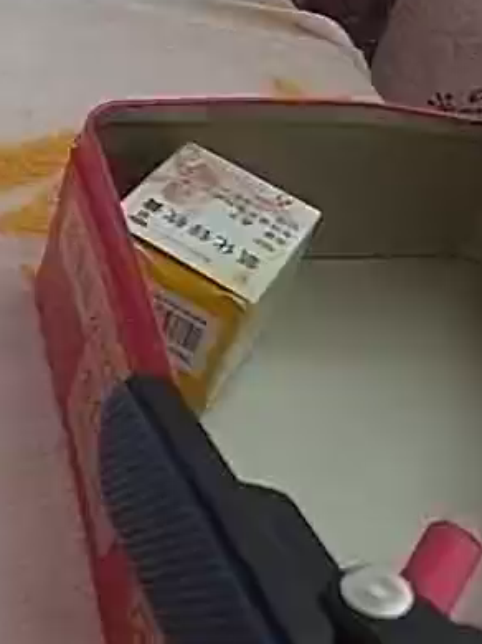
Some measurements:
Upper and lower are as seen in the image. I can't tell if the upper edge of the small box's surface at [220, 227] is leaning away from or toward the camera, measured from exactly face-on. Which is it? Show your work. Normal (right, down, forward): x=0.32, y=-0.70, z=-0.64
Result: Away.
